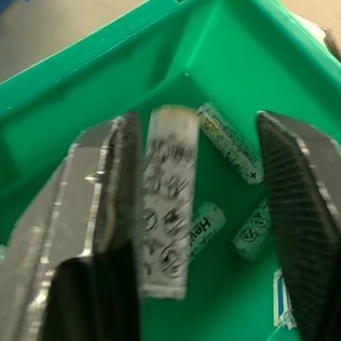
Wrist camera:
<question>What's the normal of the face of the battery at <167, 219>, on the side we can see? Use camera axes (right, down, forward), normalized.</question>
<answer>x=0.15, y=-0.23, z=-0.96</answer>
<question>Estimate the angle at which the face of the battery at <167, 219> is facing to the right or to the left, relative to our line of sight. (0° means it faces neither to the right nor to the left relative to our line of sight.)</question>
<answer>9 deg to the right.</answer>
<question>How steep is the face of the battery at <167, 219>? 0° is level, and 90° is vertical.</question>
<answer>5 deg.</answer>
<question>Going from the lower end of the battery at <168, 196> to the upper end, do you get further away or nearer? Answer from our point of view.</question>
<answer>Further away.</answer>
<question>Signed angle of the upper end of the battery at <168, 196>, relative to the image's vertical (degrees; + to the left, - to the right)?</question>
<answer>-2</answer>
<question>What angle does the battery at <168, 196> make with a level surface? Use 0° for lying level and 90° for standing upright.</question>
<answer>3 deg.</answer>
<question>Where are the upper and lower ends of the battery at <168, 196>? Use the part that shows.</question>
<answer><171, 105> and <164, 298></answer>
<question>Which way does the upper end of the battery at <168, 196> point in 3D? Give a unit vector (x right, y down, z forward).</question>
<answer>x=0.04, y=-0.98, z=0.22</answer>
